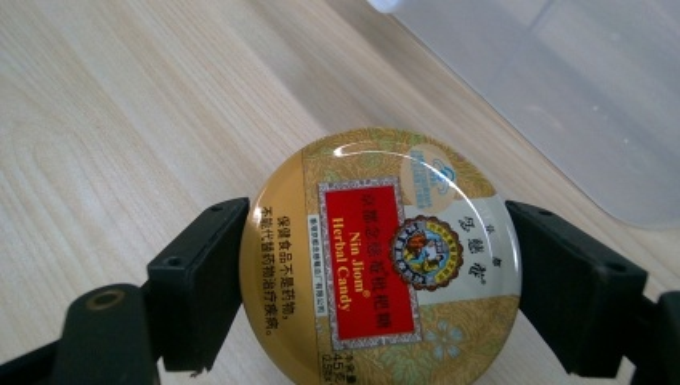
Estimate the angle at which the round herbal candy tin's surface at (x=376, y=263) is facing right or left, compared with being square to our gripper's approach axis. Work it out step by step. Normal (right, down, forward): x=-0.01, y=-0.18, z=-0.98
Fingers: x=-0.01, y=-0.31, z=0.95
Result: left by 1°
